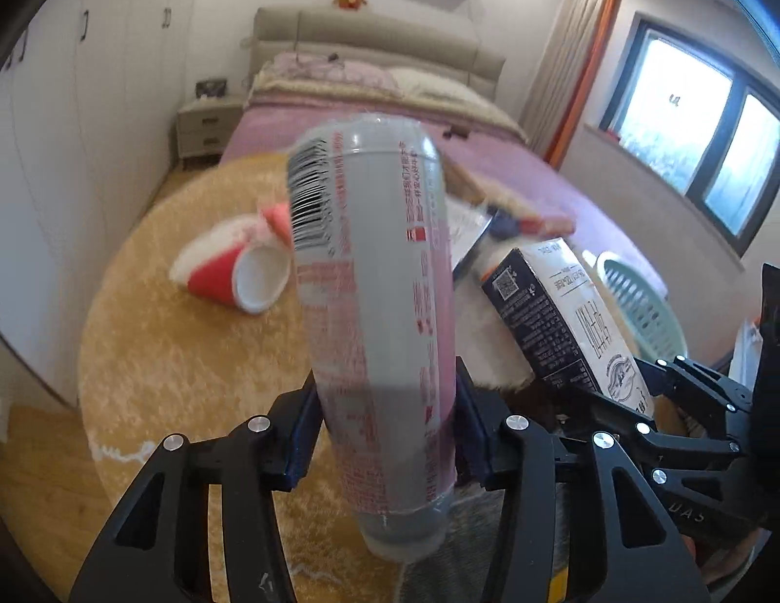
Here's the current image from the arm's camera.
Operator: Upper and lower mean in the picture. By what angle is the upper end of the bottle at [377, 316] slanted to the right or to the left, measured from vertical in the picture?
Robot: 7 degrees left
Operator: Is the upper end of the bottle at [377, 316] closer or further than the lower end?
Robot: closer
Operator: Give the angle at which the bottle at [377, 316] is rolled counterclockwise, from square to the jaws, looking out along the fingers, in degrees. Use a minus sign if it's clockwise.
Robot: 7
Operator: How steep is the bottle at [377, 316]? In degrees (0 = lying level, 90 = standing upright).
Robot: 42 degrees
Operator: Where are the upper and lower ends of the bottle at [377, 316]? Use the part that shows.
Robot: [354, 117] and [405, 513]
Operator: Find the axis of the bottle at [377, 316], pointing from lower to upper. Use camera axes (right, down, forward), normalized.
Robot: [-0.12, -0.99, -0.12]
